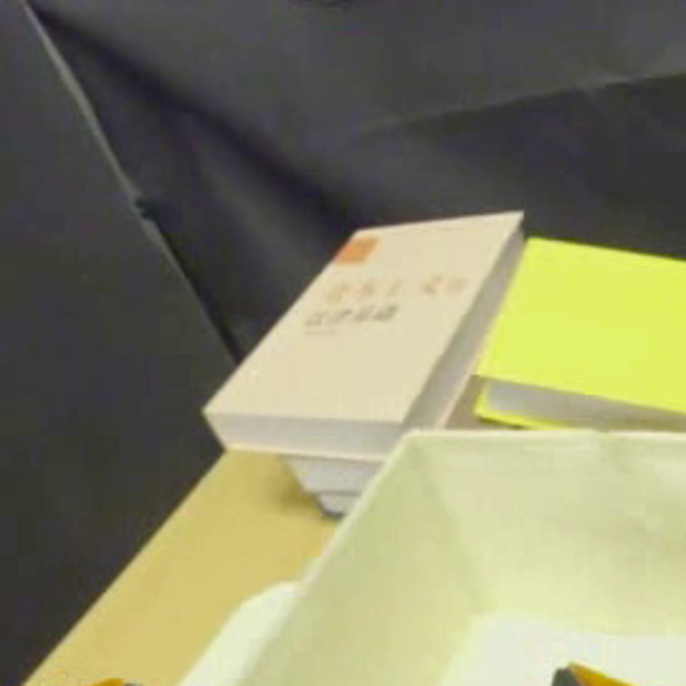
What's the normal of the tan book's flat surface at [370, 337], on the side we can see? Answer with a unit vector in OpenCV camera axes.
(-0.37, -0.78, -0.50)

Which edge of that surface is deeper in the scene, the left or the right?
Left.

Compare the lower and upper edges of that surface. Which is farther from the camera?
Upper.

